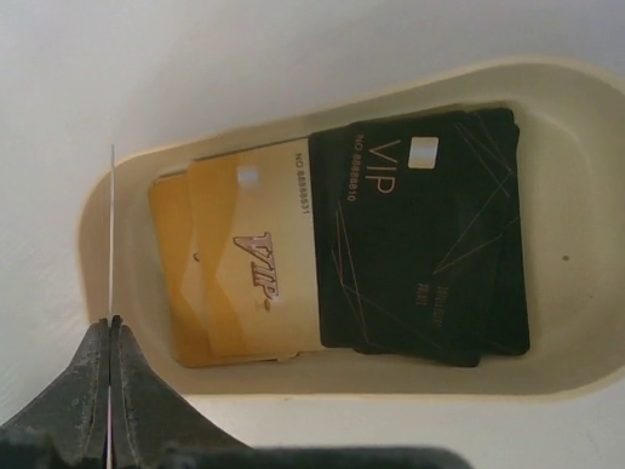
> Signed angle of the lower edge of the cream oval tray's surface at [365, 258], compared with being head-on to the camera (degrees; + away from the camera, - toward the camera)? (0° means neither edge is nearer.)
3
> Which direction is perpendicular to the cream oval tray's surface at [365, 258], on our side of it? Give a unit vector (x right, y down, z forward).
[-0.16, 0.00, -0.99]
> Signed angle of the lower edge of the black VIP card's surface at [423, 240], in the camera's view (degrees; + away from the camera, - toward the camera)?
0
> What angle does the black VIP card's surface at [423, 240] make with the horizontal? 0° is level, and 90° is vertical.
2°
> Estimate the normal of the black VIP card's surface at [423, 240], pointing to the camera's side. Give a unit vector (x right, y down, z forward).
[-0.14, 0.00, -0.99]
